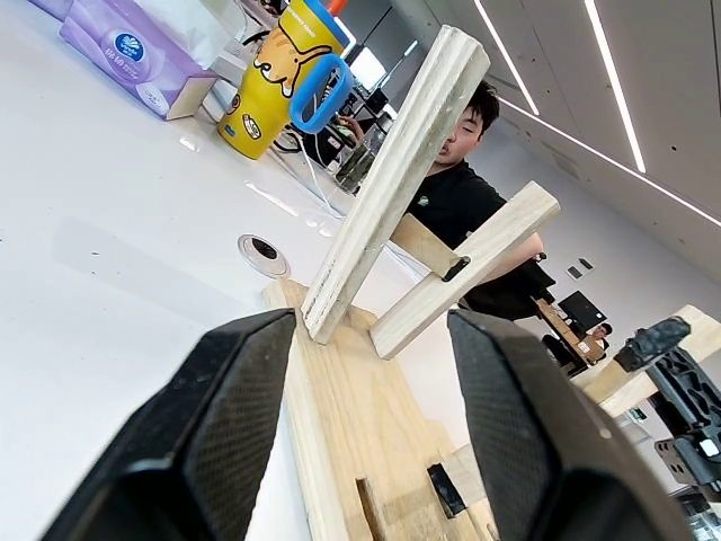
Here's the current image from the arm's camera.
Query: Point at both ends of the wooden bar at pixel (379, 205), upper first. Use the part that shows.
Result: (470, 36) and (309, 337)
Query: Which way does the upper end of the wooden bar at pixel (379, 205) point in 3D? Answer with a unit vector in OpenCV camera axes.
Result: (0.46, -0.83, -0.32)
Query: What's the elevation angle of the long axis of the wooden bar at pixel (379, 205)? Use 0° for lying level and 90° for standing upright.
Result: 74 deg
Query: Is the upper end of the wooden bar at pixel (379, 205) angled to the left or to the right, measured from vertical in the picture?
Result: Right
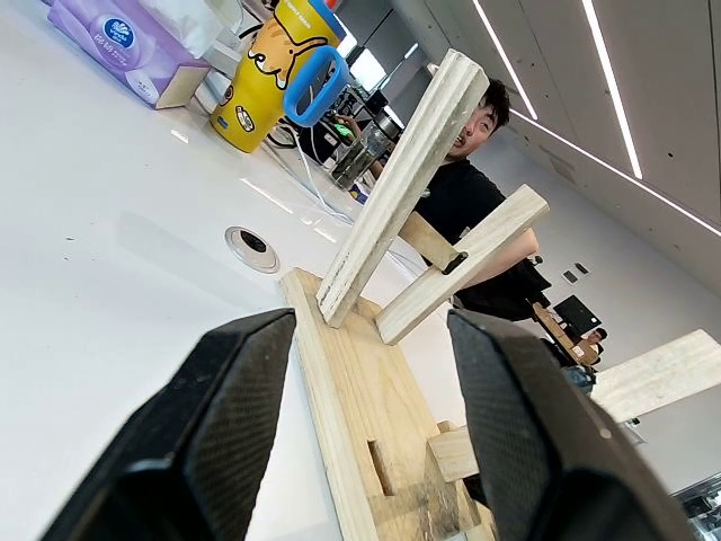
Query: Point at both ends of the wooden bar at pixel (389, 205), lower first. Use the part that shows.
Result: (320, 319) and (475, 62)
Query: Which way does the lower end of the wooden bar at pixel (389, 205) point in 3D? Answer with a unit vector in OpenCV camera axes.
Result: (-0.52, 0.85, 0.14)
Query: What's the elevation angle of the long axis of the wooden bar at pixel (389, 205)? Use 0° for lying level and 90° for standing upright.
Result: 72 deg
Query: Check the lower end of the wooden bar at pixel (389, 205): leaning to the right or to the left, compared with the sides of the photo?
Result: Left
